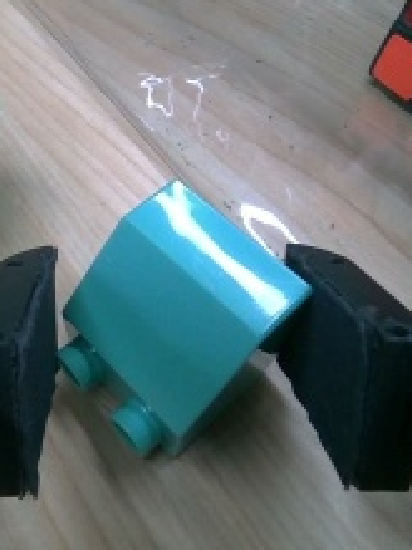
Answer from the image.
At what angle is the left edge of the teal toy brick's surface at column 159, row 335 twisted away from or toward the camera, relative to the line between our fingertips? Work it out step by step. Normal (right, down, forward): [-0.36, 0.03, -0.93]
Line between the fingertips: [0.99, 0.00, 0.15]
Result: Away from the camera by 30°.
